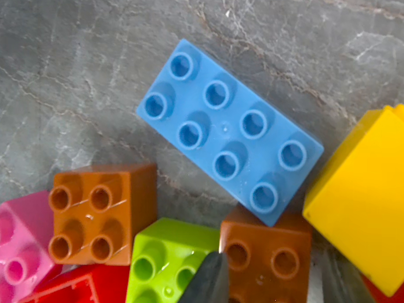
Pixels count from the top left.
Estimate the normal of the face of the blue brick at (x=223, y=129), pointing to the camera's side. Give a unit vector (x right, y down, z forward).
[-0.39, 0.12, -0.92]
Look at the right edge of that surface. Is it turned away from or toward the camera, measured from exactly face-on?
toward the camera
